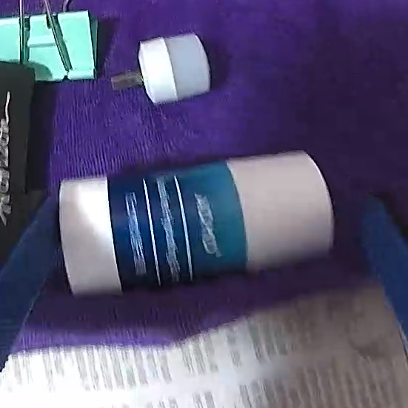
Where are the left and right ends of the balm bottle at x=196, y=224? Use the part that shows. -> x=61, y=245 and x=329, y=195
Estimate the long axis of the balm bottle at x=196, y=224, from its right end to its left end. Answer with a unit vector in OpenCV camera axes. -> [-0.98, 0.19, -0.08]
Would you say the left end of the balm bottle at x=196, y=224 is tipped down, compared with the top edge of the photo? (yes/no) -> Yes.
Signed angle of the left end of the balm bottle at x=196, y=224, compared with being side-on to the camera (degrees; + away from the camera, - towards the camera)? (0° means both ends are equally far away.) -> -4
